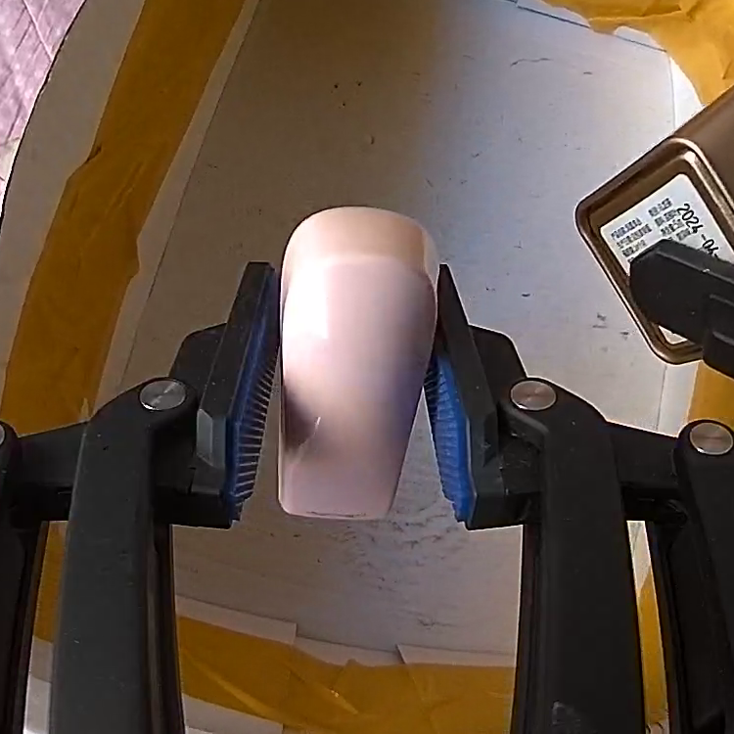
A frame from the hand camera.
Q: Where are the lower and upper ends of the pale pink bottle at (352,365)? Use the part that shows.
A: (335,521) and (367,206)
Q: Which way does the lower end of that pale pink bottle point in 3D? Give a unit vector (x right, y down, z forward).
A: [-0.09, 0.86, 0.51]
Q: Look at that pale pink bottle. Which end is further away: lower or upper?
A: The lower end
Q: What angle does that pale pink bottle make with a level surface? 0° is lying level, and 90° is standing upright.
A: 33°
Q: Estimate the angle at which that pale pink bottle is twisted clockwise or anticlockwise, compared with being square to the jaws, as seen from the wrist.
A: Clockwise by 4°
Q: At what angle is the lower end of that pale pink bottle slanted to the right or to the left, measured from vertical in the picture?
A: To the left by 6°
